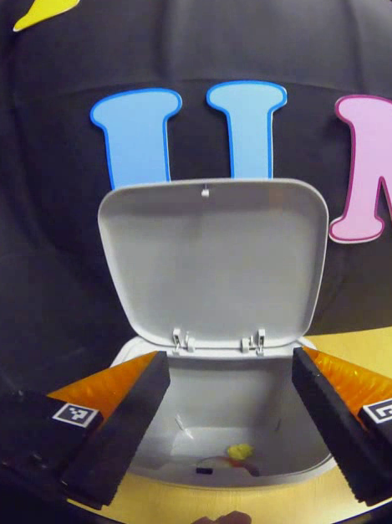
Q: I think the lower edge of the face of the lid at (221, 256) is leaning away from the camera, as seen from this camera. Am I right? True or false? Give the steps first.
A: Normal (right, down, forward): [-0.16, 0.52, -0.84]
Result: true
